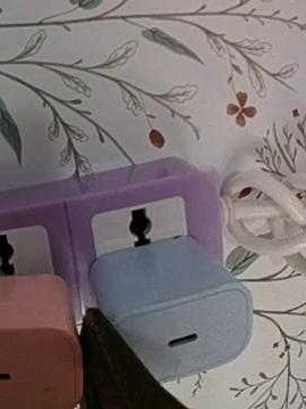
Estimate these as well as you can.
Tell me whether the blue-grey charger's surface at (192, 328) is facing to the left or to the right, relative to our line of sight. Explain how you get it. Normal (right, down, forward): (0.25, 0.26, -0.93)
Result: right
